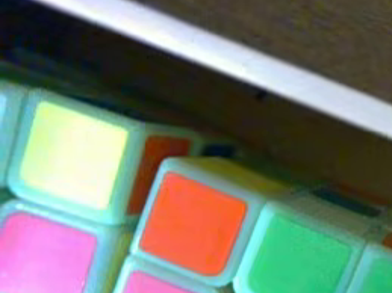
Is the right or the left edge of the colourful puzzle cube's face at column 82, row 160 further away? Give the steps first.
Normal (right, down, forward): (-0.42, -0.03, -0.91)
Result: the left edge
